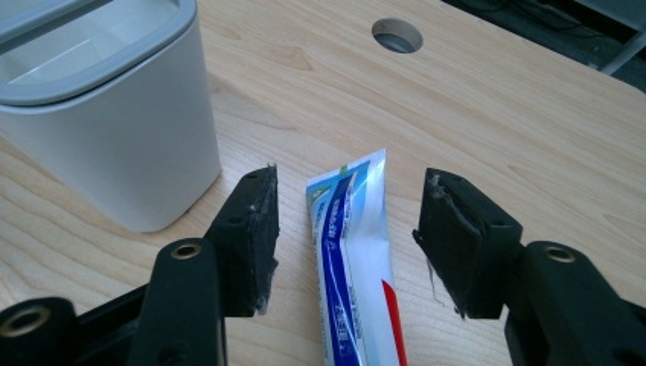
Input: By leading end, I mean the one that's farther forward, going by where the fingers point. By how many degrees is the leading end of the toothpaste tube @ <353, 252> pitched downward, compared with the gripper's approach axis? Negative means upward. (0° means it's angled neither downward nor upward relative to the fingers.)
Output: -44
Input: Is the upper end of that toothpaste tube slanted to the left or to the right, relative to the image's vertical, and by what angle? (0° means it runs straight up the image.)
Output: to the left by 2 deg
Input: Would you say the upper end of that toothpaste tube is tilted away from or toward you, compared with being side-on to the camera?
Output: away from me
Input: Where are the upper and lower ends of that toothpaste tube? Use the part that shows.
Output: <349, 152> and <358, 365>
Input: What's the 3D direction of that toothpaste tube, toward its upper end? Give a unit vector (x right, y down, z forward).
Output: [0.00, -0.88, 0.48]
